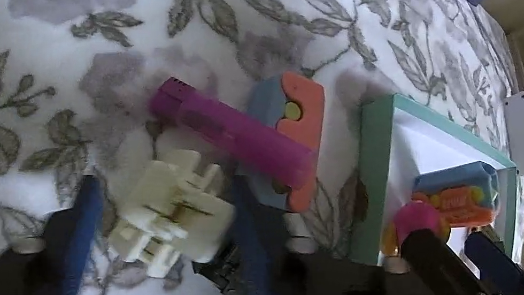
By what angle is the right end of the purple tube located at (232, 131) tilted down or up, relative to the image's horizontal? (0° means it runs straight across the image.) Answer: 28° down.
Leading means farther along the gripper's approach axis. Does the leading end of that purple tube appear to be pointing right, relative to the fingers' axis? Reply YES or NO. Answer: NO
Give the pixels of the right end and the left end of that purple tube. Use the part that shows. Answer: (309, 172) and (155, 90)
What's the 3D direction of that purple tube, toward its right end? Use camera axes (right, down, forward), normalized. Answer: x=0.88, y=0.47, z=0.03
